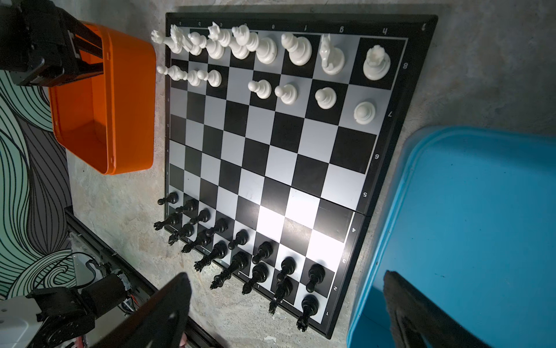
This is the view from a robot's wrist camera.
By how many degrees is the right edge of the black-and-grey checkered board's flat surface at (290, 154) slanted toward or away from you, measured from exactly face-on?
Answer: Toward me by 25°.
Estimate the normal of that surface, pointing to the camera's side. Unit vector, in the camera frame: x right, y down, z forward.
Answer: [-0.48, 0.19, -0.86]
